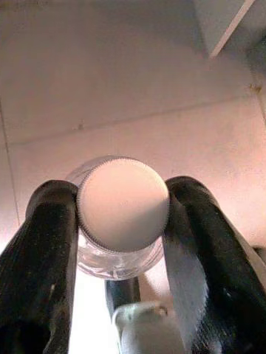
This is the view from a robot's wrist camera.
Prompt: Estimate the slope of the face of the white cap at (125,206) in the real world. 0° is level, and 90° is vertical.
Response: 4 degrees

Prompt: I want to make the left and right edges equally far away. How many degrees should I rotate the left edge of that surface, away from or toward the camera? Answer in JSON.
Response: {"turn": "away", "degrees": 6}

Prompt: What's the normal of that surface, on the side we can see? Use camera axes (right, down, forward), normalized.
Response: (0.13, -0.16, -0.98)

